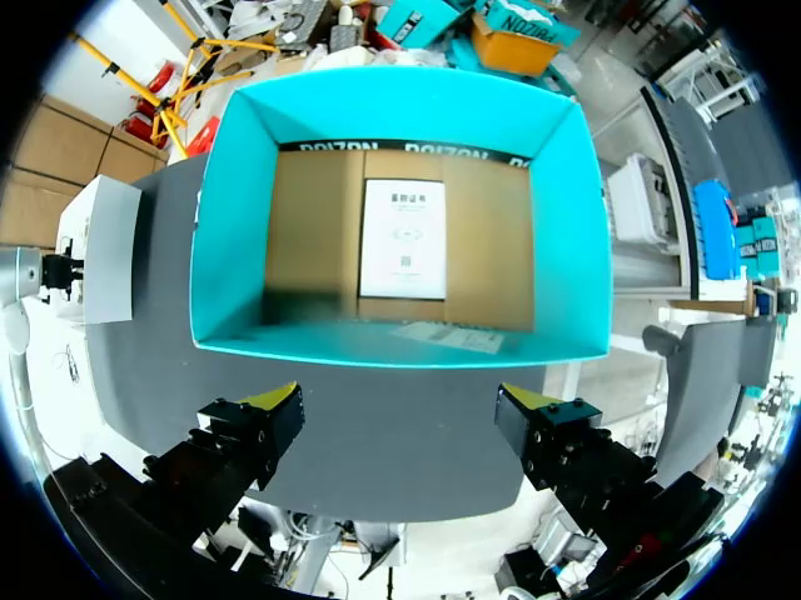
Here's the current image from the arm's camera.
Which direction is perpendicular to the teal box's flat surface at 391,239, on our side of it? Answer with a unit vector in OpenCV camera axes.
(-0.01, 0.03, -1.00)
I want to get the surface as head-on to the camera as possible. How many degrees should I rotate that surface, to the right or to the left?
Turn it to the right by 2 degrees.
